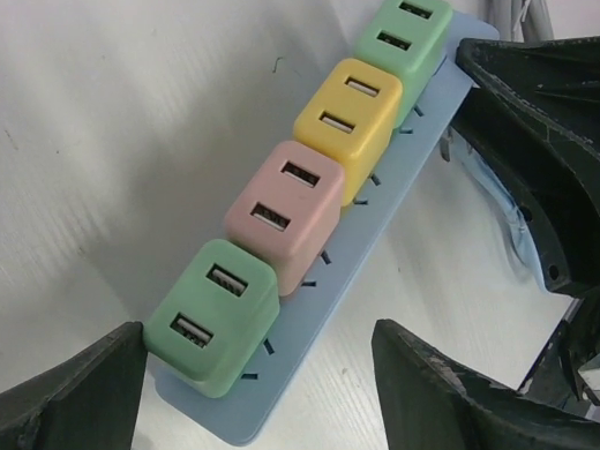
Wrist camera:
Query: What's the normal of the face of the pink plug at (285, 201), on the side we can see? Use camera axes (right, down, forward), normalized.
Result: x=0.08, y=-0.41, z=-0.91
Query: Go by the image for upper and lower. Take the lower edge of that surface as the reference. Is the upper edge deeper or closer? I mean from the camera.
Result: deeper
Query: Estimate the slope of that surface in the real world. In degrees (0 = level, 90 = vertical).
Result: 44°
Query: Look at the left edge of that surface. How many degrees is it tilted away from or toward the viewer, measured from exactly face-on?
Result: toward the viewer by 3°
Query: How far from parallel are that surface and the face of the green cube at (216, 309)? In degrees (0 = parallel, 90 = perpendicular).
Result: 1°
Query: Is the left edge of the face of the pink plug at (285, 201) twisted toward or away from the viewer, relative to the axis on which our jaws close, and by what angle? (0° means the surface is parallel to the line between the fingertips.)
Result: toward the viewer by 1°
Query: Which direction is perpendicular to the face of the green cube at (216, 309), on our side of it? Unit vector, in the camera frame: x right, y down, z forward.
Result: x=0.10, y=-0.43, z=-0.90
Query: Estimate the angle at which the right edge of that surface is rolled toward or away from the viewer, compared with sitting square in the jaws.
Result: away from the viewer by 2°
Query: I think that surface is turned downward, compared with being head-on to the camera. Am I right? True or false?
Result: false
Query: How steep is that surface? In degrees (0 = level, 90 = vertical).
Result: 43°
